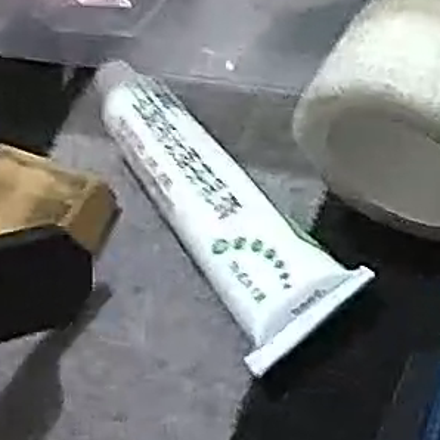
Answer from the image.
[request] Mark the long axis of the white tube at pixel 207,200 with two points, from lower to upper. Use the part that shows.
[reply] 315,332 and 106,64
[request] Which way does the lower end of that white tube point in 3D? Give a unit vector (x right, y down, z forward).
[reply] (0.49, 0.60, -0.63)
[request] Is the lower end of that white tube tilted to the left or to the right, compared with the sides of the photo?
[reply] to the right
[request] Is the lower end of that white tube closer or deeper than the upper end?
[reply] closer
